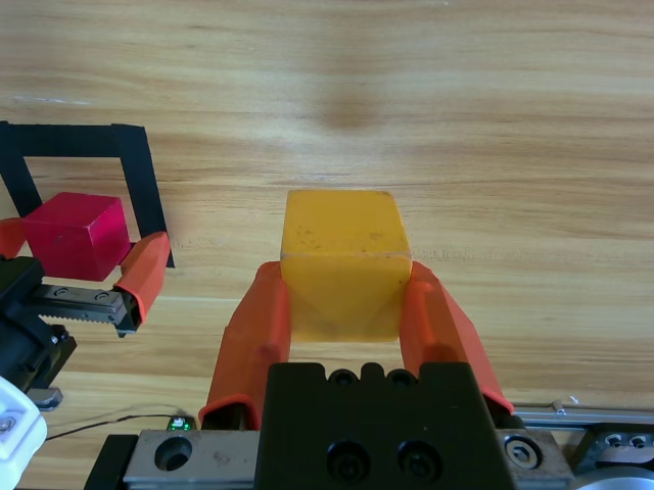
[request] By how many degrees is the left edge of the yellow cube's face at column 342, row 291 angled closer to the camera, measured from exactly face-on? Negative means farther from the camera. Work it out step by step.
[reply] Normal (right, down, forward): x=0.02, y=0.54, z=-0.84
Result: 4
